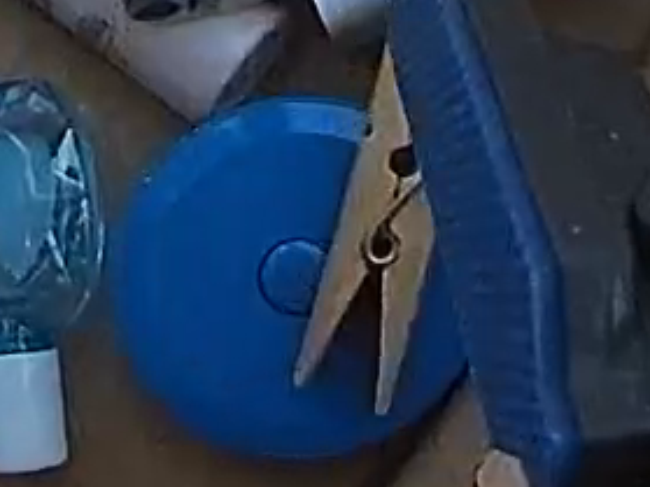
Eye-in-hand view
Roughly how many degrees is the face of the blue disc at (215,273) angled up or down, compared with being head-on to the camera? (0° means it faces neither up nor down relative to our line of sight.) down by 3 degrees
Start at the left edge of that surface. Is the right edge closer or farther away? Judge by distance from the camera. closer
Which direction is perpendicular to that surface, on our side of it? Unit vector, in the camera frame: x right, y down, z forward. (-0.17, 0.04, -0.98)
